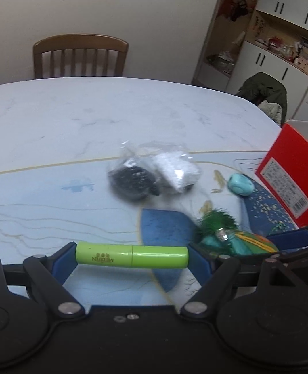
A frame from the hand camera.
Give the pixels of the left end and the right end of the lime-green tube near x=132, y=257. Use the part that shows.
x=75, y=252 and x=188, y=258
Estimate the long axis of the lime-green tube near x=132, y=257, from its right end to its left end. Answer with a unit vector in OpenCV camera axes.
(-1.00, -0.05, -0.08)
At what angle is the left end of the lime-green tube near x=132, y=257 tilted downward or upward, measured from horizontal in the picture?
up by 3°
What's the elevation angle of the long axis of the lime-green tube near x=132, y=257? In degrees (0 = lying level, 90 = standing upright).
9°
